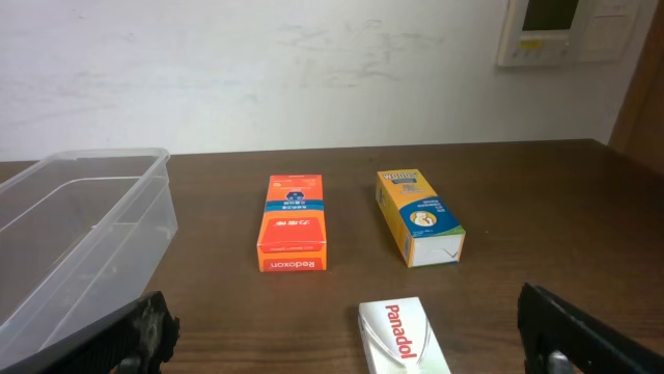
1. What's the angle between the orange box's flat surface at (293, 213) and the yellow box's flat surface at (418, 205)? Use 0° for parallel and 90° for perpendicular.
1°.
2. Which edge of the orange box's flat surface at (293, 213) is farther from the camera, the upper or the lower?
Upper.
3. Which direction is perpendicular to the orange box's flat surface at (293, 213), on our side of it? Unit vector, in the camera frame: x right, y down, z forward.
(0.00, -0.86, -0.50)
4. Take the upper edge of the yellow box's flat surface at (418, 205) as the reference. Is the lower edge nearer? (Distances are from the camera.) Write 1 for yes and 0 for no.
1
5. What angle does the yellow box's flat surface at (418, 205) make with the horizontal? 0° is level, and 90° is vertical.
1°.
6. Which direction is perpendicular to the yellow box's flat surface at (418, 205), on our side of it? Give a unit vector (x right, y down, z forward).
(-0.02, -0.86, -0.51)
